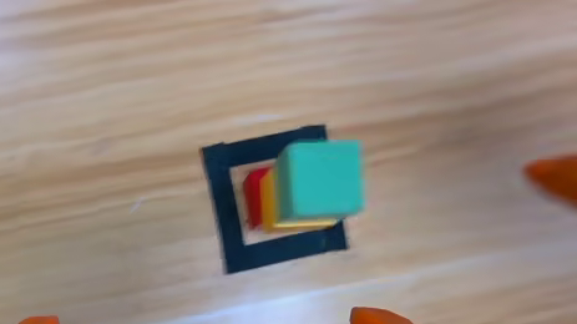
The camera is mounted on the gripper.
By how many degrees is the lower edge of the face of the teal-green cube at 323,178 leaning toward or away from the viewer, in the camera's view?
10° toward the viewer
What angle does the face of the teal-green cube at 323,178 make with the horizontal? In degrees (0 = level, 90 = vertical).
4°
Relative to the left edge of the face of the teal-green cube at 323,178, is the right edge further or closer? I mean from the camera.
further
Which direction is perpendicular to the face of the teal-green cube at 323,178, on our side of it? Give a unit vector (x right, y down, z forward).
x=0.27, y=-0.20, z=-0.94
